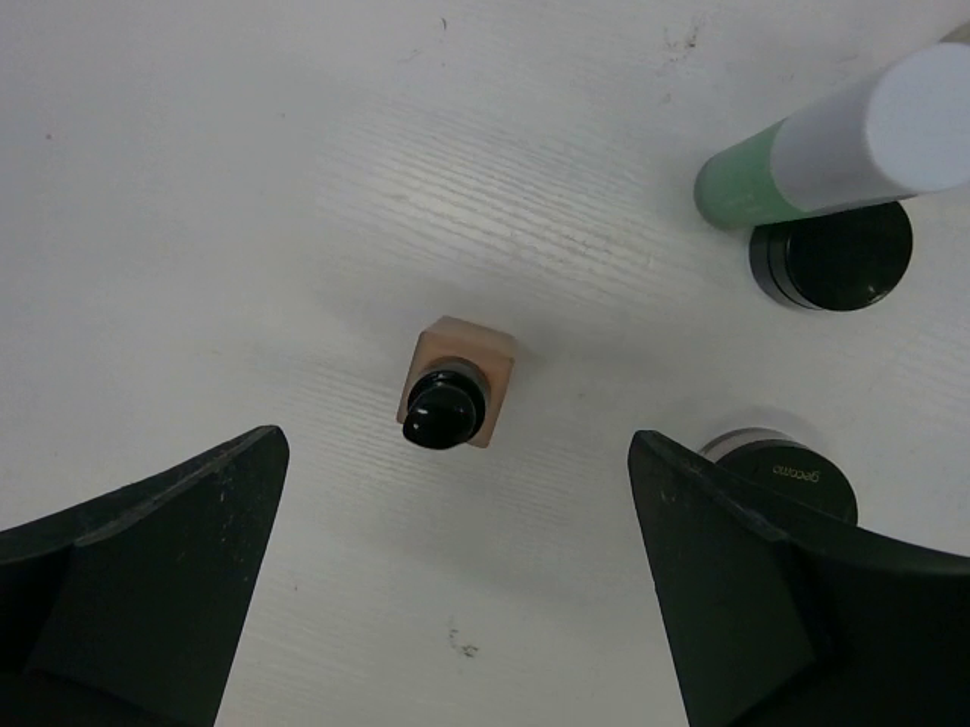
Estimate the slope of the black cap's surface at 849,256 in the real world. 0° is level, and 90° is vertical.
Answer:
1 degree
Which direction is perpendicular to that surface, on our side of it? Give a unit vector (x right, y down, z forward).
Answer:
[-0.04, 0.16, -0.99]
